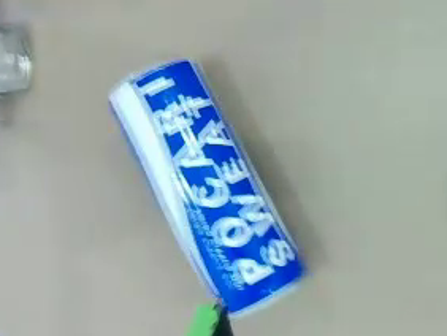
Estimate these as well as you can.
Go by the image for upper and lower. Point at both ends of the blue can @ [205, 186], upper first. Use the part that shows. [149, 67] and [268, 302]
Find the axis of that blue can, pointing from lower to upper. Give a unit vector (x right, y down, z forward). [-0.46, -0.89, 0.09]
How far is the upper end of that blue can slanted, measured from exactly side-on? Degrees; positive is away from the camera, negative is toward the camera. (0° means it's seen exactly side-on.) 4
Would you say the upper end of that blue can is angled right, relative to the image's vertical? no
